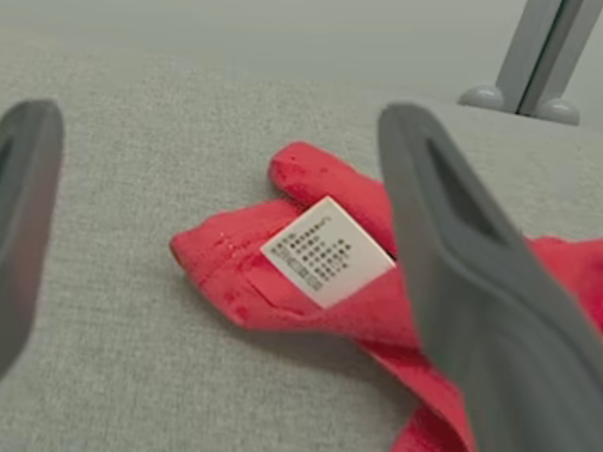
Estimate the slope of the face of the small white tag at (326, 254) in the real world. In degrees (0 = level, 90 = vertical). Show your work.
Normal (right, down, forward): (-0.05, 0.49, -0.87)
Up: (0.19, -0.76, -0.62)
Result: 81°
